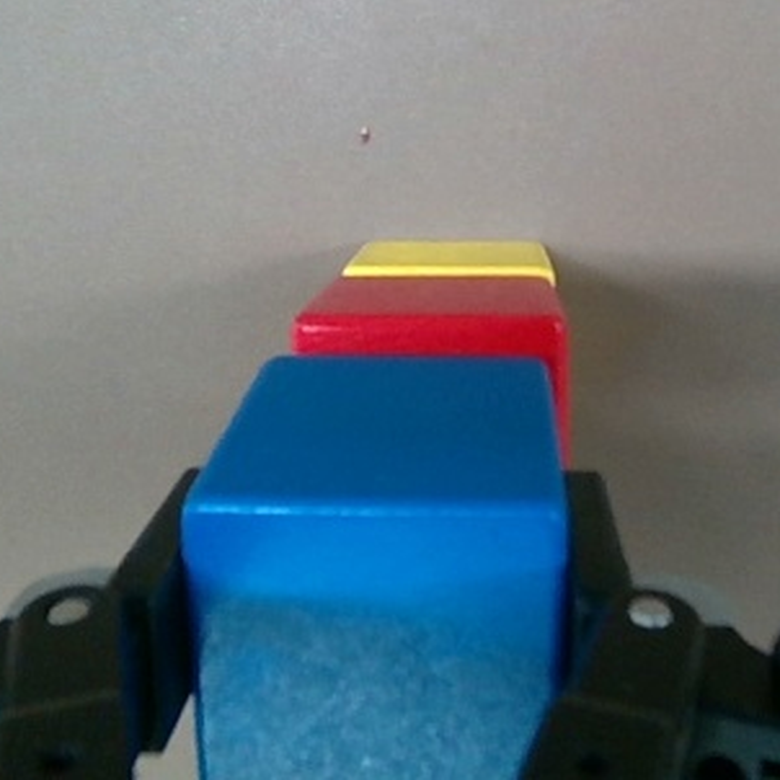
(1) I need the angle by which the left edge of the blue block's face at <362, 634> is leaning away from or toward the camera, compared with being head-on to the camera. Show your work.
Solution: Normal (right, down, forward): x=-0.10, y=0.33, z=-0.94
Result: 8 deg away from the camera
